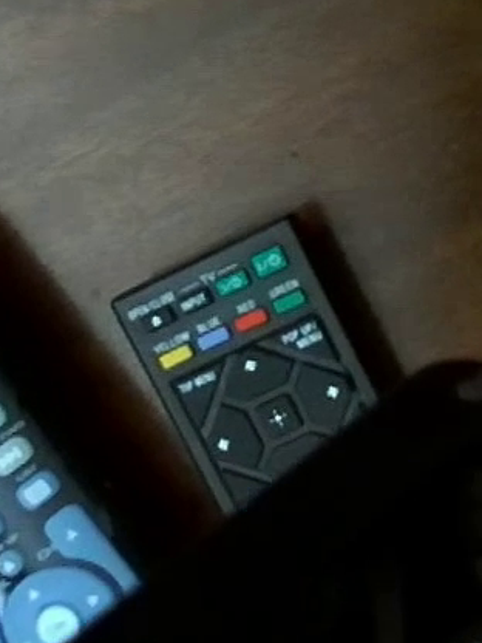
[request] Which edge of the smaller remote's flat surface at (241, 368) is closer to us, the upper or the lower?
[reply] upper
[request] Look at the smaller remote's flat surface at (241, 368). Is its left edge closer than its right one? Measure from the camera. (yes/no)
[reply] no
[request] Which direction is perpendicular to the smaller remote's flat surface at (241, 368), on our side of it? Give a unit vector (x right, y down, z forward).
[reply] x=-0.24, y=0.21, z=-0.95
